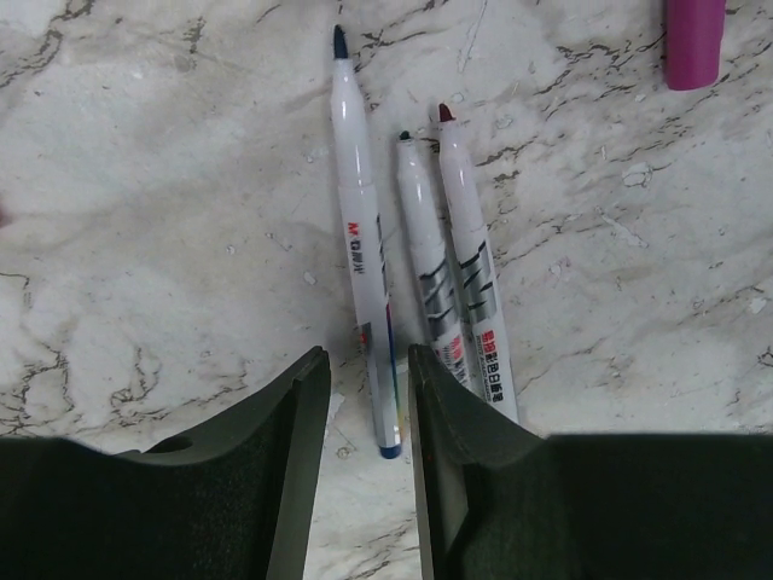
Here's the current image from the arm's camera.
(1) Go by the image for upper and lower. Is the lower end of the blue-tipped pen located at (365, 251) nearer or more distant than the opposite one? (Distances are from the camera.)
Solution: more distant
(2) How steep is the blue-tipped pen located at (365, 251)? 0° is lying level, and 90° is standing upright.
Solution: 5 deg
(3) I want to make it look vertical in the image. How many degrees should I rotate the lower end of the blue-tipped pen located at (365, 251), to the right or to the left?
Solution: turn it left by 8 deg
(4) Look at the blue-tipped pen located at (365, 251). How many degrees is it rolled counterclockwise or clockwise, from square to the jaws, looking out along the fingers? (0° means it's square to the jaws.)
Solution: CCW by 6 deg
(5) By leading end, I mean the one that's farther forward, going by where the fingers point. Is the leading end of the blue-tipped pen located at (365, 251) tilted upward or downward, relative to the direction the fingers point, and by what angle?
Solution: up by 65 deg
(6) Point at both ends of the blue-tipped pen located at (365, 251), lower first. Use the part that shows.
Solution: (392, 458) and (335, 26)
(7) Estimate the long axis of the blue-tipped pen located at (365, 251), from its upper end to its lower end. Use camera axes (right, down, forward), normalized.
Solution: (0.11, 0.91, 0.41)
